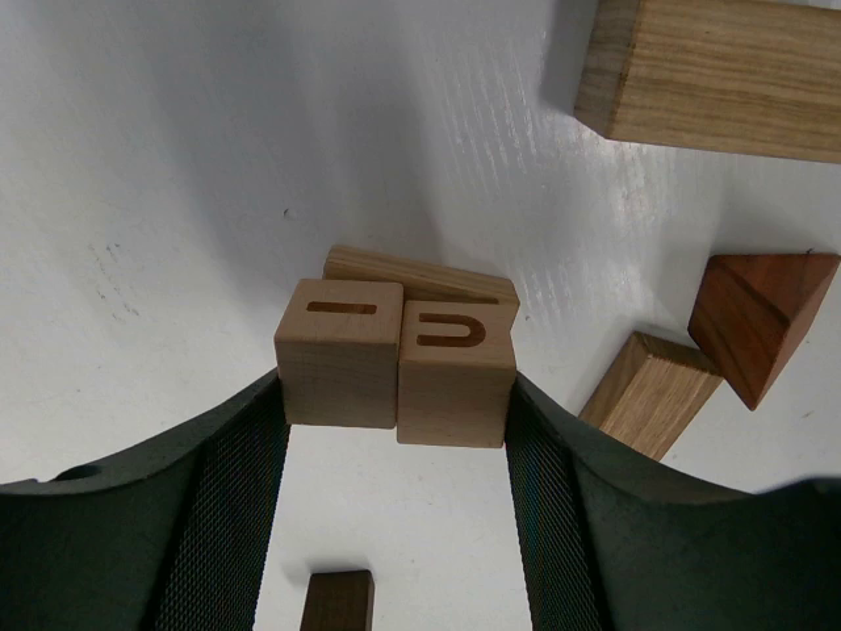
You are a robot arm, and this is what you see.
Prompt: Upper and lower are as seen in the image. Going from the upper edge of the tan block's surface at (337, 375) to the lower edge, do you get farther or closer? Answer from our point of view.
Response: Farther

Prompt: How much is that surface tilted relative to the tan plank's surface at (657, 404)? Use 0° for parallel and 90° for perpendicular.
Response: 3 deg

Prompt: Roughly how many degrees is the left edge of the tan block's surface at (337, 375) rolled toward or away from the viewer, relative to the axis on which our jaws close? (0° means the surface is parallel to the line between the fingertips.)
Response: 0 deg

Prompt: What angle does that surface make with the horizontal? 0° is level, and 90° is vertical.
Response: 3 deg

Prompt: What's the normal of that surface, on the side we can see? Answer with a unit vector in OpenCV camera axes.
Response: (-0.01, 0.55, -0.84)

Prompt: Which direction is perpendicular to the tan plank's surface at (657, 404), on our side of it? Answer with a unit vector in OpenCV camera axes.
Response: (0.00, 0.50, -0.86)

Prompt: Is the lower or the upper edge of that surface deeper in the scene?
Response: The lower edge

